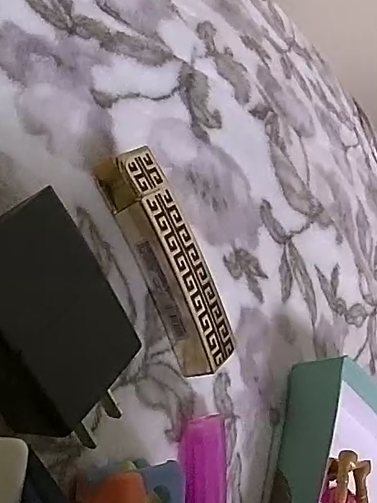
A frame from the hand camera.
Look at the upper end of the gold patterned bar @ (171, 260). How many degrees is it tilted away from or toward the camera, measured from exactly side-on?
6° toward the camera
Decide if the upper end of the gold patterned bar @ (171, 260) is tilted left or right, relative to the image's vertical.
left
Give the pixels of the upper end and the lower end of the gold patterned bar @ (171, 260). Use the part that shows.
(117, 153) and (214, 372)
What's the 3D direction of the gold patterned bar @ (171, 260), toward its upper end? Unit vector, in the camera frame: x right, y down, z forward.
[-0.43, -0.90, -0.11]
